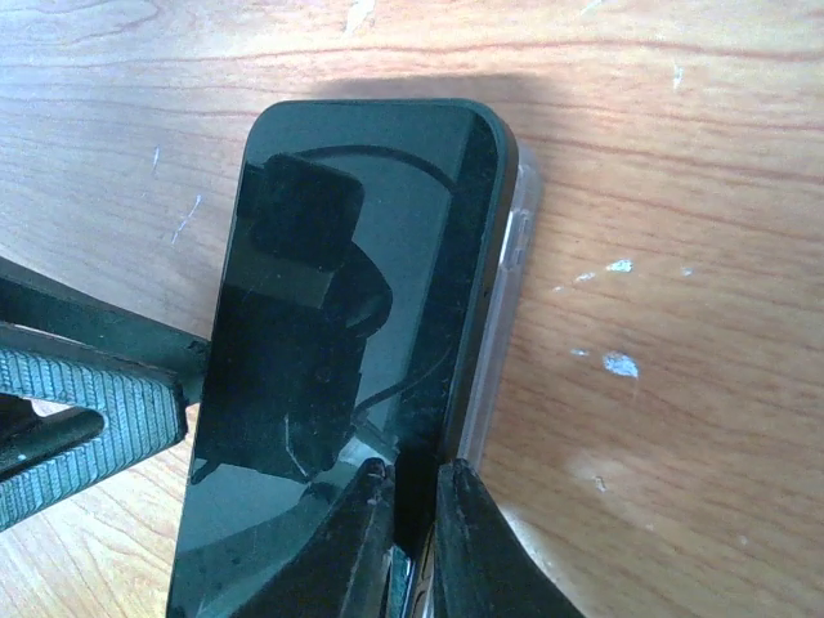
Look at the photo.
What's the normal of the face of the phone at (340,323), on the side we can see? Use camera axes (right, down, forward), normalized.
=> (-0.53, -0.05, -0.85)
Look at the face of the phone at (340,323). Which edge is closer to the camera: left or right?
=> right
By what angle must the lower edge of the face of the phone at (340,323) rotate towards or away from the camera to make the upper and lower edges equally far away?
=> turn it 2 degrees away from the camera
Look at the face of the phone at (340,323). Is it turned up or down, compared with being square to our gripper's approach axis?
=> up
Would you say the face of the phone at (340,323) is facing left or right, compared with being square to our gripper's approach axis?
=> left
